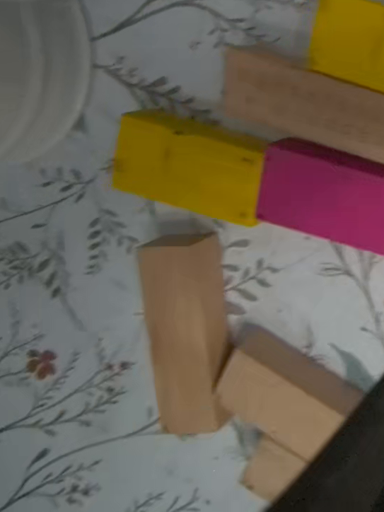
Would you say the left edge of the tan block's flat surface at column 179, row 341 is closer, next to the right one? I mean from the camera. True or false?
False.
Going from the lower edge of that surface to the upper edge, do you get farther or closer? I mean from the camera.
Closer.
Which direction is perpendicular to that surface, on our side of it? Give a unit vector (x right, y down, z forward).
[-0.64, 0.32, -0.69]
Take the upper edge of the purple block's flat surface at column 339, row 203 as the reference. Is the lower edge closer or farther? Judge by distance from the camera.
Farther.
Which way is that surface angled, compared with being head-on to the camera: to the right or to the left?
To the left.
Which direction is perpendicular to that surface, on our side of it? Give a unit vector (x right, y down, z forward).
[-0.66, 0.33, -0.68]
